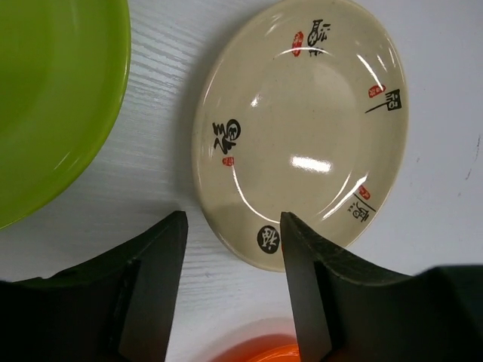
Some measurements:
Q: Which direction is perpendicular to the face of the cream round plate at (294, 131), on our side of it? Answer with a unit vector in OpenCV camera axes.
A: [0.47, 0.25, -0.85]
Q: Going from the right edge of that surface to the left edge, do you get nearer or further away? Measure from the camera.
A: Nearer.
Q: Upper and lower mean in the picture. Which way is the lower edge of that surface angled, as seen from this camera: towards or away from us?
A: Away.
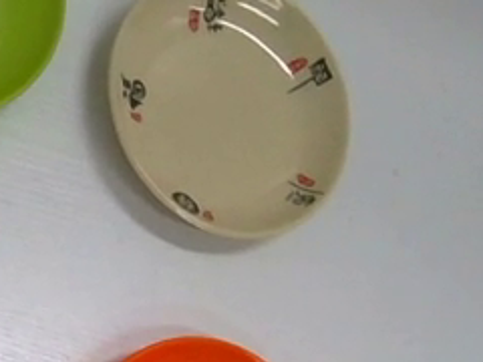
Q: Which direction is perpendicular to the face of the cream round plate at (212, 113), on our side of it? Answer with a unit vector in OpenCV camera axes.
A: [0.60, -0.38, -0.70]
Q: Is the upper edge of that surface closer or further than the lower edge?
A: Further.
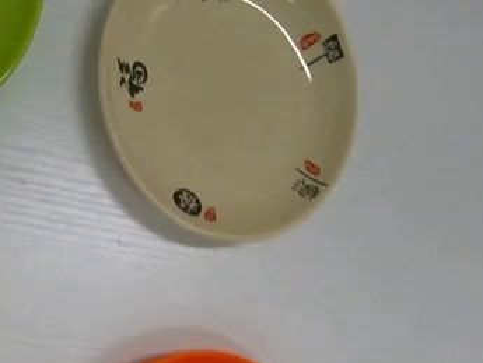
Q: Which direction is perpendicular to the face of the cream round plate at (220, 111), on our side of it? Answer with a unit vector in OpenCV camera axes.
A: [0.54, -0.16, -0.83]
